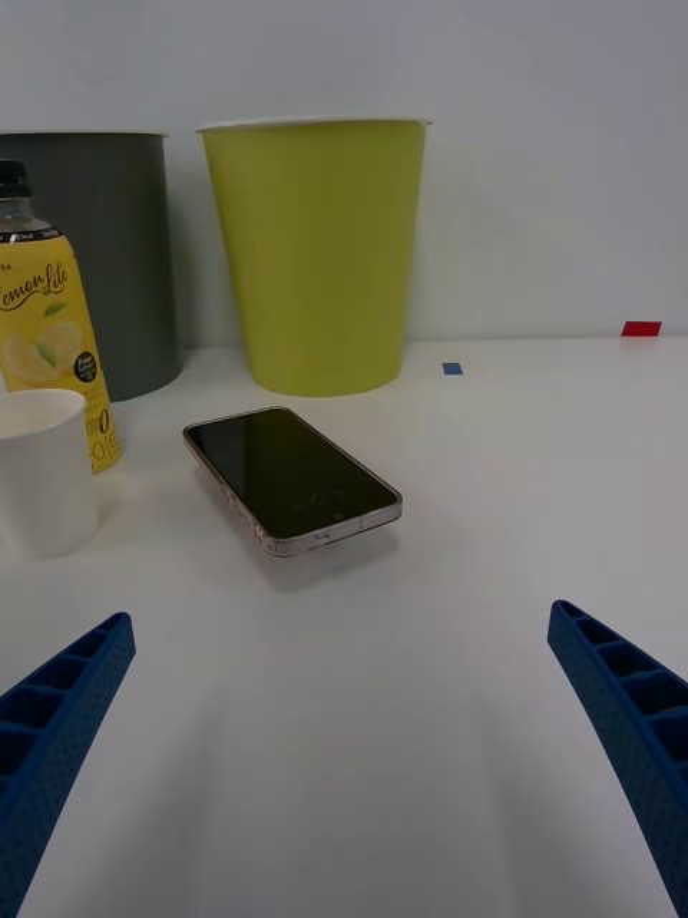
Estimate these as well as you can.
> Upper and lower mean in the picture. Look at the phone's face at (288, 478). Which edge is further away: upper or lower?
Upper
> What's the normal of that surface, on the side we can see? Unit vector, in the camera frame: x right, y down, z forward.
x=-0.03, y=-0.89, z=-0.46
